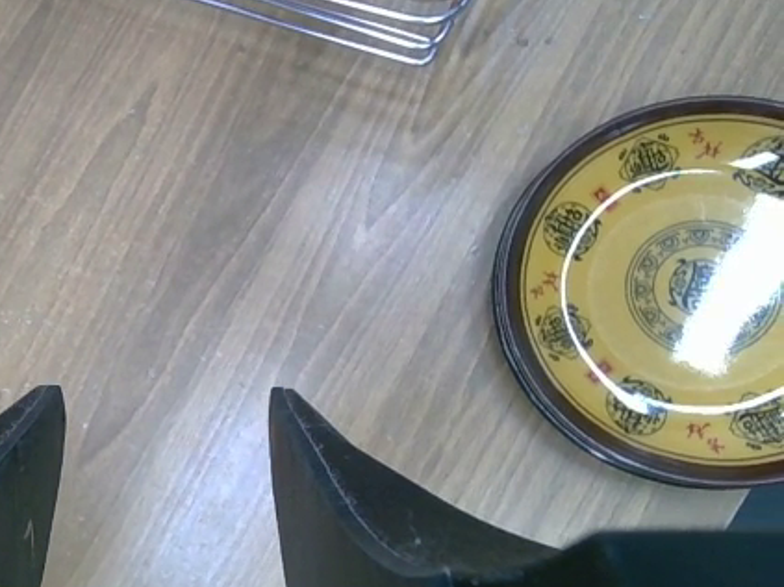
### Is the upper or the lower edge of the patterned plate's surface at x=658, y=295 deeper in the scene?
The upper edge.

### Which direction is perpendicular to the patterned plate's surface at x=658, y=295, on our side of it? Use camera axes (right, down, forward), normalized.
[0.00, -0.15, -0.99]

